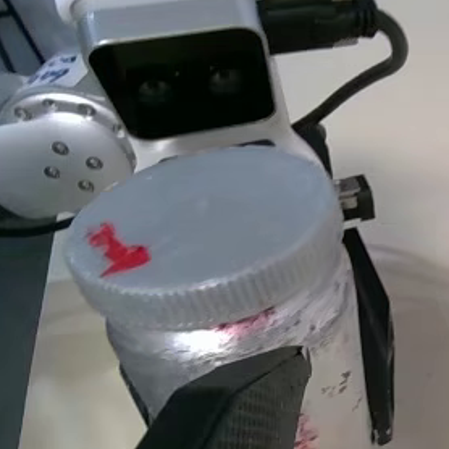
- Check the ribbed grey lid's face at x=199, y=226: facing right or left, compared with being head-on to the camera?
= Left
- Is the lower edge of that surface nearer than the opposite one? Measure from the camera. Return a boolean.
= True
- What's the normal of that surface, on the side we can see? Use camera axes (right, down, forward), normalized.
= (-0.28, -0.78, -0.56)
